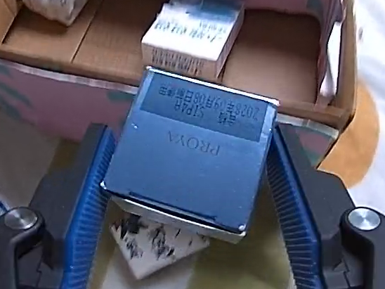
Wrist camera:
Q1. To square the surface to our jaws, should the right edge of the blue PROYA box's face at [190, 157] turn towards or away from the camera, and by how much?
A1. turn it 3° away from the camera

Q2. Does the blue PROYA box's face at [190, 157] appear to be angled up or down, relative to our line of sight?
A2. up

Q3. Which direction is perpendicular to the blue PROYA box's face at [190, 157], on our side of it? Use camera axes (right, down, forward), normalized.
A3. (-0.04, -0.31, -0.95)

